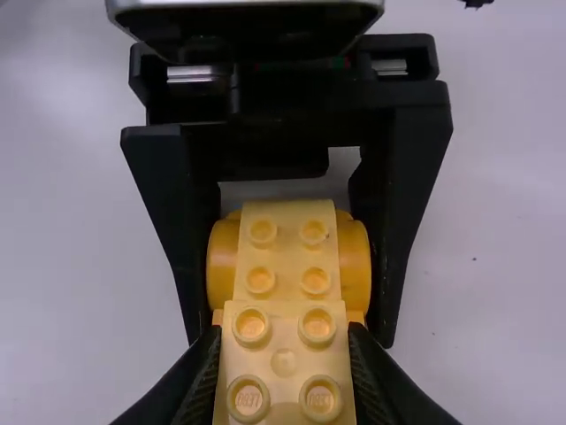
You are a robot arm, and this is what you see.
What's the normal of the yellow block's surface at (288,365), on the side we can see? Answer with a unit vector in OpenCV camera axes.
x=-0.01, y=-0.52, z=-0.86
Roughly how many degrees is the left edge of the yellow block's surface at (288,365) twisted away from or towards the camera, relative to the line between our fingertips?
0°
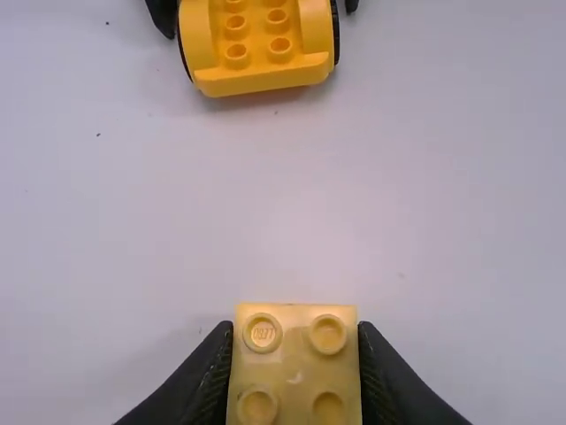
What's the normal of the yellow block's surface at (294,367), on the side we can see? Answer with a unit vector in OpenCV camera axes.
x=-0.10, y=-0.39, z=-0.92
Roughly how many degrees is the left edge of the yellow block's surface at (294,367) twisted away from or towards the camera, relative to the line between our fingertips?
4° away
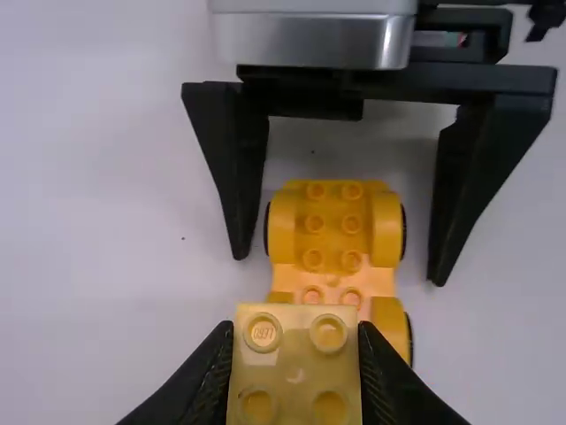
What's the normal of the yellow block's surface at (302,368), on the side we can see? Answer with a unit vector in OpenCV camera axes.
x=-0.02, y=-0.24, z=-0.97
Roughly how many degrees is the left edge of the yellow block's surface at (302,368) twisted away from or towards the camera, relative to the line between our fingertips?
0°
